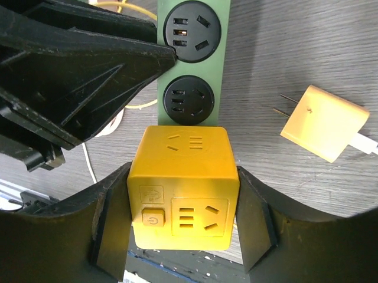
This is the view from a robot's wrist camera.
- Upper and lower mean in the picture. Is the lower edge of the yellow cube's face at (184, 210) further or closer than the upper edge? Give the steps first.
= Normal (right, down, forward): x=0.01, y=0.45, z=-0.89
Result: further
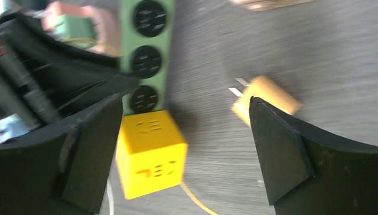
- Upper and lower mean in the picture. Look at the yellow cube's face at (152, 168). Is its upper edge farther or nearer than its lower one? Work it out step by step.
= Normal (right, down, forward): x=0.44, y=0.47, z=-0.76
Result: nearer
